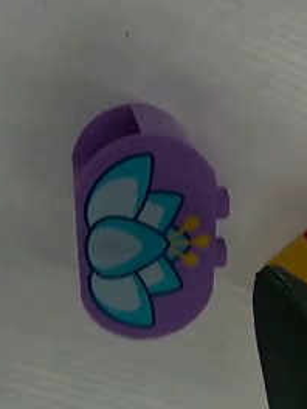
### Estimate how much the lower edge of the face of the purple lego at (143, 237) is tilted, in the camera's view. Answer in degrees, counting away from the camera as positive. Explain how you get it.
Normal (right, down, forward): [0.16, 0.40, -0.90]
Result: 27

